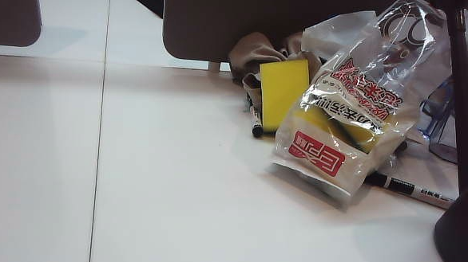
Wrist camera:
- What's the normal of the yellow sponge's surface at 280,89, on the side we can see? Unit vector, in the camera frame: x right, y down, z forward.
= [-0.12, -0.31, -0.94]
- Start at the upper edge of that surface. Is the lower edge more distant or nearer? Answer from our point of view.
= nearer
